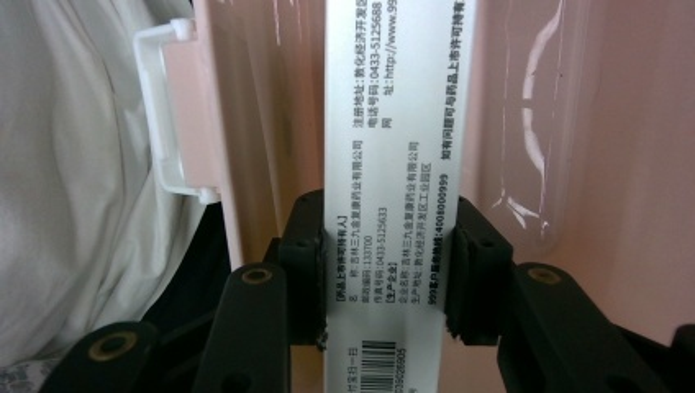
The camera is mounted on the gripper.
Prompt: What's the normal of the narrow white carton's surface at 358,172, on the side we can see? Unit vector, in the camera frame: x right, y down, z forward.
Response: x=-0.02, y=0.26, z=-0.97

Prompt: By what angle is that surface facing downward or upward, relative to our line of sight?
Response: 11 degrees downward.

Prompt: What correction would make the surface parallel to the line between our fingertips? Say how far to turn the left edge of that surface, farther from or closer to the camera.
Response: Turn it 2 degrees closer to the camera.

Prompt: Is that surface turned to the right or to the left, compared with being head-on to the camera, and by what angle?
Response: 0 degrees.

